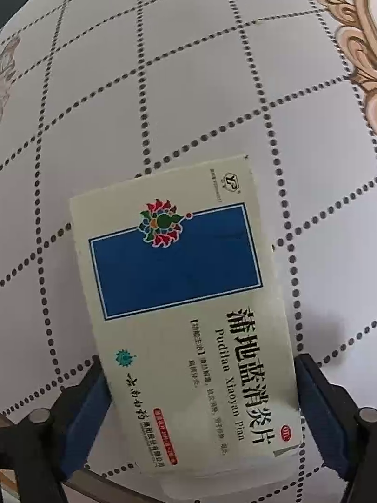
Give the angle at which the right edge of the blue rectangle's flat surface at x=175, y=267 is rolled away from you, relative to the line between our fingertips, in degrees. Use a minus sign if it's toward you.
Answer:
2
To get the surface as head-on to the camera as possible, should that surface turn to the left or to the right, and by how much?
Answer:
turn it to the right by 3°
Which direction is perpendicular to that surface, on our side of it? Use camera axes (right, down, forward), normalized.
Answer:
x=-0.01, y=-0.03, z=-1.00
